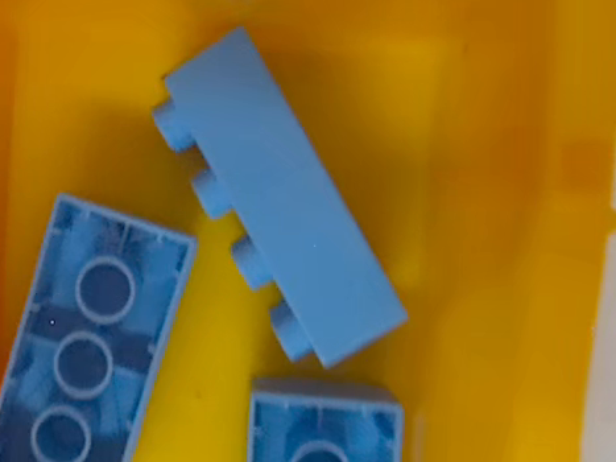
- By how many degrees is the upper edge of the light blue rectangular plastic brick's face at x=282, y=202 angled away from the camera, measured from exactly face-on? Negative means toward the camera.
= -2
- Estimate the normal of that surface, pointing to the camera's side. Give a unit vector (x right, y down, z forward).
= [0.05, 0.06, -1.00]
